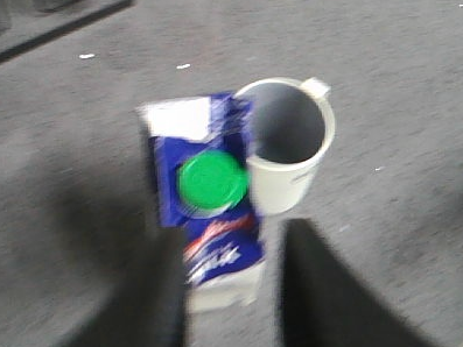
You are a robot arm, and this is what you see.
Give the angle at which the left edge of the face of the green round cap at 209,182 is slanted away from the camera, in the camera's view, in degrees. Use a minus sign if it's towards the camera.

0

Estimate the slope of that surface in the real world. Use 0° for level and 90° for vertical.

1 deg

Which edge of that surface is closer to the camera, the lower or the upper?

lower

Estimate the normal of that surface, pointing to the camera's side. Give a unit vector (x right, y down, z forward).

[0.03, -0.44, -0.90]

